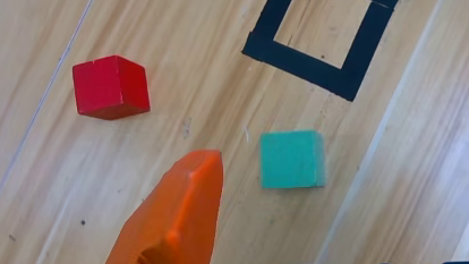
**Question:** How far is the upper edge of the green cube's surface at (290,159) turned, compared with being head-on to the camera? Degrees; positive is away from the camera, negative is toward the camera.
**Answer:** 3

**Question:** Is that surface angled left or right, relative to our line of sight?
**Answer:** Left

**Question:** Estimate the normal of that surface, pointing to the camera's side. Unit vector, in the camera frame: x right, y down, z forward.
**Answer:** [-0.37, -0.10, -0.92]

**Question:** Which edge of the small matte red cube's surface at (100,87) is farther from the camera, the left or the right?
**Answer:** Left

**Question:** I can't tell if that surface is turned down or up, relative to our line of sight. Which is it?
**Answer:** Up

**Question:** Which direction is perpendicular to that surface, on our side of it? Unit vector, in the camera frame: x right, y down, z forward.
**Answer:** [-0.36, -0.09, -0.93]

